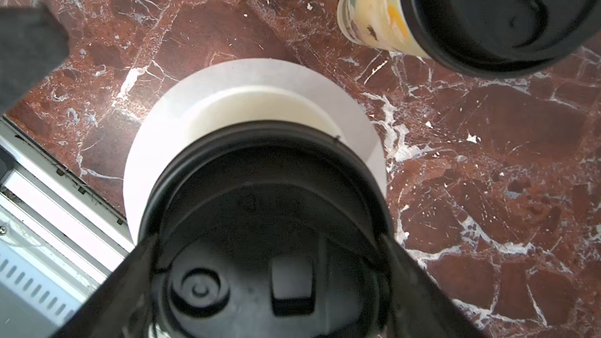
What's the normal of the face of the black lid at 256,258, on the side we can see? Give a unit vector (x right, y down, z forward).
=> (0.14, 0.45, -0.88)
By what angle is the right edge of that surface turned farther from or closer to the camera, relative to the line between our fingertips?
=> Farther by 2°
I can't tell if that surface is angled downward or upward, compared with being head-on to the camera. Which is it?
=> Down
